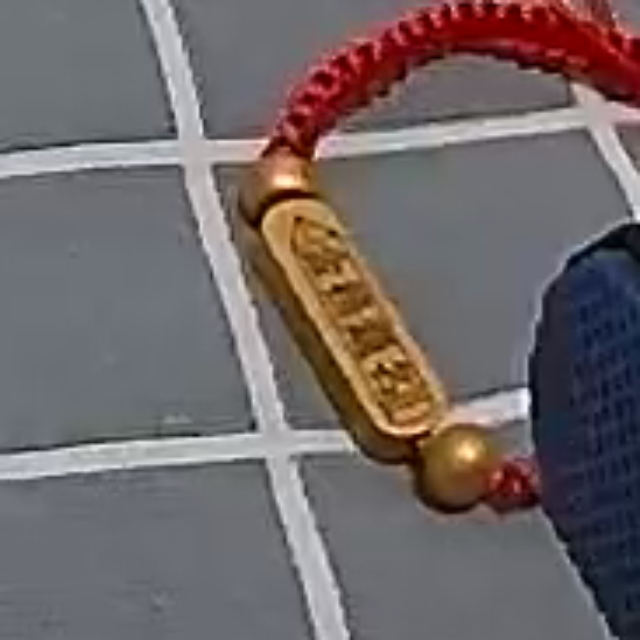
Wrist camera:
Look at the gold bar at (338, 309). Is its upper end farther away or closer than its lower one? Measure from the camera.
farther away
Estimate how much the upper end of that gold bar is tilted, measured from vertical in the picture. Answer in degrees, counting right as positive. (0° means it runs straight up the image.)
-30
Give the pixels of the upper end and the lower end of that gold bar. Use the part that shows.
(254, 167) and (421, 451)
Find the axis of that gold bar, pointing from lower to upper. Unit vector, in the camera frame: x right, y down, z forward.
x=-0.48, y=-0.80, z=0.36
